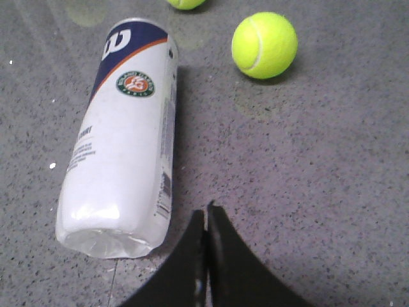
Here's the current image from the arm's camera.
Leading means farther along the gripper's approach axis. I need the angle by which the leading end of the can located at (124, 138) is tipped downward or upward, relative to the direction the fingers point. Up by 35°
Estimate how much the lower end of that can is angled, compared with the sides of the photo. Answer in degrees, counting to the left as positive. 10
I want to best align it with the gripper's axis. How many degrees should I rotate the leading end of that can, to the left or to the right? Turn it left by 2°
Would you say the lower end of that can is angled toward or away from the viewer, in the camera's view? Toward
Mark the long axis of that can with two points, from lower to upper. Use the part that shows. (103, 258) and (145, 19)
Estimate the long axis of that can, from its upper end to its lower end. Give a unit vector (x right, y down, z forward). [0.00, 0.84, -0.54]
